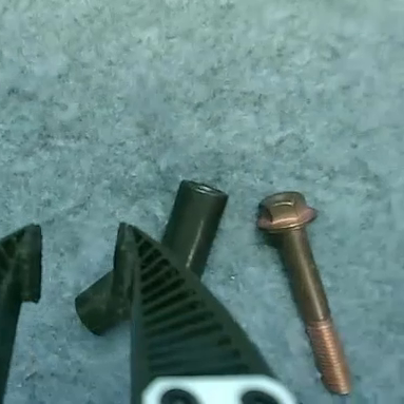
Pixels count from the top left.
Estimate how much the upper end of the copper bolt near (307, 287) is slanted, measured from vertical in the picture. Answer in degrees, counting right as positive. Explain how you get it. Ends: upper (276, 194); lower (340, 394)
Result: -18
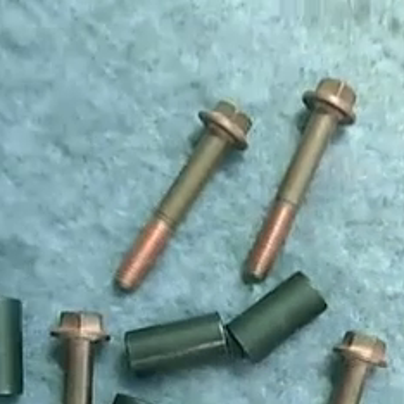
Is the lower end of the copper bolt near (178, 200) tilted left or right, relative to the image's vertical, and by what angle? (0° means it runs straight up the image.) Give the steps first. Ends: lower (120, 288); upper (238, 108)
Result: left by 33 degrees
